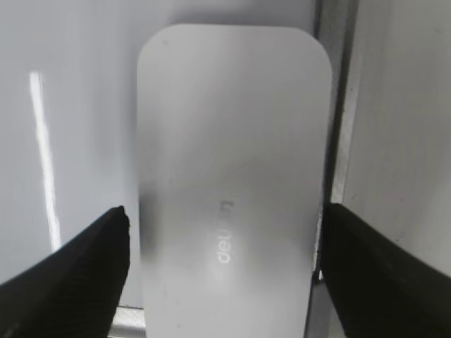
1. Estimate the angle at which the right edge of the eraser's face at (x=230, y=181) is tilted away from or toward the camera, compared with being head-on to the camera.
Toward by 4°.
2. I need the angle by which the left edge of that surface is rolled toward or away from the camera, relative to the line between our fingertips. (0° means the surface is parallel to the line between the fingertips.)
Away by 6°.
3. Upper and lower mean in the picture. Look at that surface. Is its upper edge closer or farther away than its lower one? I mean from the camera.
Closer.
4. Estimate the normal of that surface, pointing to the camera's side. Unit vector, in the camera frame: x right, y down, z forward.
x=-0.08, y=0.26, z=-0.96
